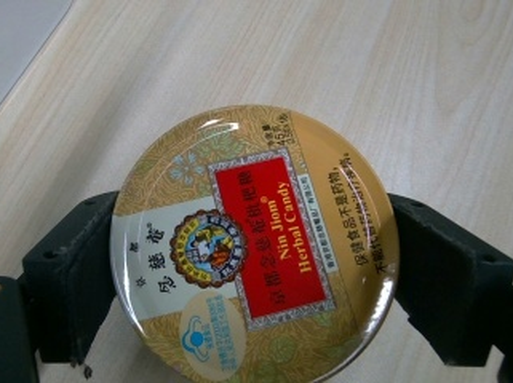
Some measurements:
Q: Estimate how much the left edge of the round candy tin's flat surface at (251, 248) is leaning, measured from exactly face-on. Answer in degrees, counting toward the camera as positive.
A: 6
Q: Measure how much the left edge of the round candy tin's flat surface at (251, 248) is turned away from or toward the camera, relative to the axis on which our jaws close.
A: 0 degrees
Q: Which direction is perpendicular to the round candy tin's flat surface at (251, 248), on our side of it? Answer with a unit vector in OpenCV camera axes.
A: [0.12, -0.17, -0.98]
